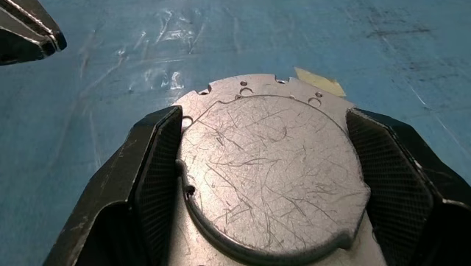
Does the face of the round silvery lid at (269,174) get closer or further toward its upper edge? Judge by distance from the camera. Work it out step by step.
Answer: Normal (right, down, forward): x=0.01, y=-0.65, z=-0.76
Result: further
